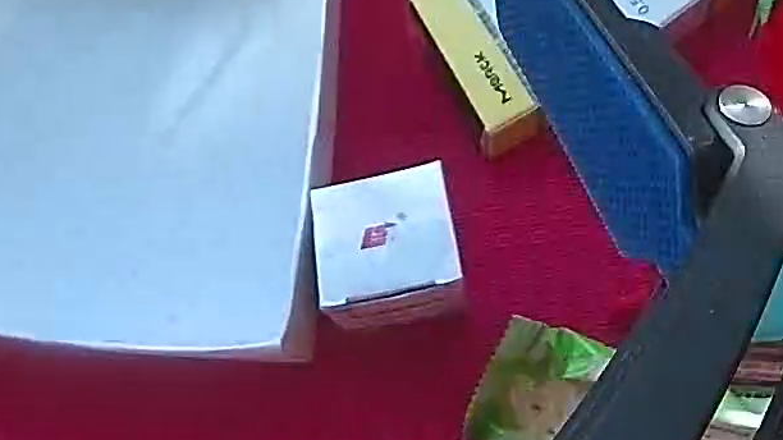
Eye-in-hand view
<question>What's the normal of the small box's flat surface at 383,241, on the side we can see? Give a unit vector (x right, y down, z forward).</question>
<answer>(-0.15, -0.28, -0.95)</answer>
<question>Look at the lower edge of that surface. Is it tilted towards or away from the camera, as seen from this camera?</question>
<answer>towards</answer>
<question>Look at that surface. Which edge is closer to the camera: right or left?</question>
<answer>right</answer>
